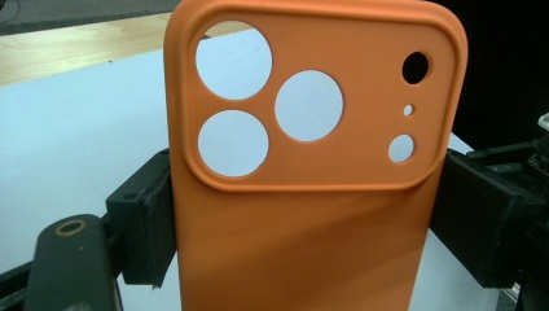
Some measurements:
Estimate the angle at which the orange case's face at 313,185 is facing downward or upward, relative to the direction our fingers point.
down by 1°
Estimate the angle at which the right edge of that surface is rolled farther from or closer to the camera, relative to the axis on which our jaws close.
farther by 6°
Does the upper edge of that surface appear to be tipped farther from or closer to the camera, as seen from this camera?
closer
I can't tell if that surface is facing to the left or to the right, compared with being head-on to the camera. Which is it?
right
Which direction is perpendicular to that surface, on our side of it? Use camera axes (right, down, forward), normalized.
(0.11, 0.31, -0.94)
